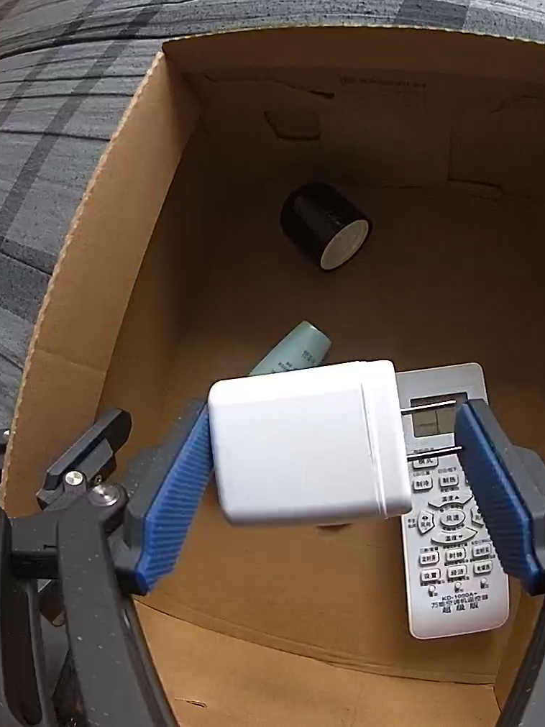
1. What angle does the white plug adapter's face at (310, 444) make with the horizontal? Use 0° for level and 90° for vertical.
1 degree
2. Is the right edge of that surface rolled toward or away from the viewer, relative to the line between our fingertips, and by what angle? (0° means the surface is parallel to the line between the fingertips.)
toward by 7 degrees
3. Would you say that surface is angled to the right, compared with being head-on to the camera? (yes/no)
no
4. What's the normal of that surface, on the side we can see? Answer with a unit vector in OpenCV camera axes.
x=-0.26, y=-0.18, z=-0.95
